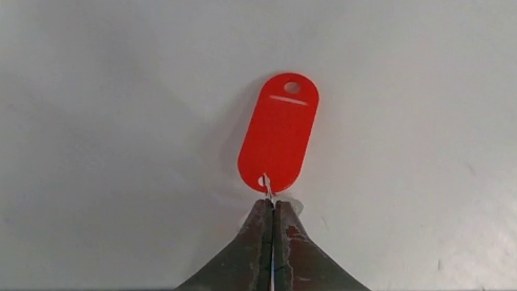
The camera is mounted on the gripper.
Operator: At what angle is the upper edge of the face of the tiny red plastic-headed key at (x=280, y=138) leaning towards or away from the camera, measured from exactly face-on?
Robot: 11° away from the camera.
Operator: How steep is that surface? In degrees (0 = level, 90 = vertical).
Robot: 8°.
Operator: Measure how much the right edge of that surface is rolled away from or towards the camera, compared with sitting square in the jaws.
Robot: 1° away from the camera.
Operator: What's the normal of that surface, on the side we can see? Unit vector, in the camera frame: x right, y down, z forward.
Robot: x=-0.03, y=-0.18, z=-0.98
